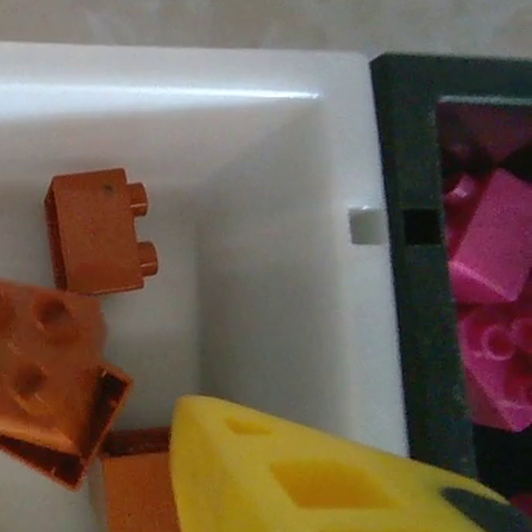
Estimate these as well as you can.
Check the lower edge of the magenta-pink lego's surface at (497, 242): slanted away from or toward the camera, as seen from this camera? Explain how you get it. Normal (right, down, forward): (0.39, -0.08, -0.92)
Result: toward
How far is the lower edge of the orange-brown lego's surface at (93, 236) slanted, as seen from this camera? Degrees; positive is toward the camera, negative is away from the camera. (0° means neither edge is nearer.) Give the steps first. Normal (right, down, forward): (0.33, -0.08, -0.94)
Result: 7
